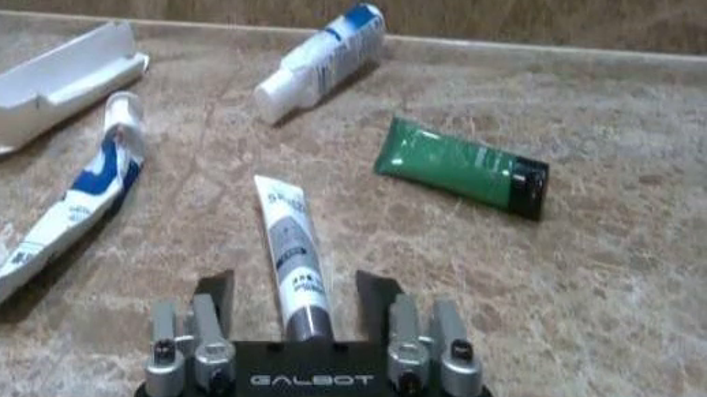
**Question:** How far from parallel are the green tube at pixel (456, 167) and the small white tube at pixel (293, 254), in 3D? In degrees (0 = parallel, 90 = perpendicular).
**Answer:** 42 deg.

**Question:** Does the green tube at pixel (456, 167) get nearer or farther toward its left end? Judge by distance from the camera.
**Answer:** Farther.

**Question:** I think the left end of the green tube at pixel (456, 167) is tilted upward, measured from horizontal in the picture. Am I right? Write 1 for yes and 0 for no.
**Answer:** 1

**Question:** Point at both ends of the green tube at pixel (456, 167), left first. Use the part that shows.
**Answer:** (378, 143) and (545, 195)

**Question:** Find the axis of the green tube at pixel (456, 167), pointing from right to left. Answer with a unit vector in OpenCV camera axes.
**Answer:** x=-0.86, y=-0.26, z=0.45

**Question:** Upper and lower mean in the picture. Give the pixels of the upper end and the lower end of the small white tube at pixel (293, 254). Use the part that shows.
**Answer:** (274, 167) and (314, 346)

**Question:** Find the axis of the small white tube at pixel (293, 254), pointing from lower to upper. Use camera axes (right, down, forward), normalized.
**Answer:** x=-0.29, y=-0.52, z=0.80

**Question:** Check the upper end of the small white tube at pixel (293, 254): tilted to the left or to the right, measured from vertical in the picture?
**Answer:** To the left.

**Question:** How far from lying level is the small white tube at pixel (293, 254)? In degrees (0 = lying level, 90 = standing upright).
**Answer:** 61 deg.

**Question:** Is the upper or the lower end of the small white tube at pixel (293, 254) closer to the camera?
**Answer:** The lower end.

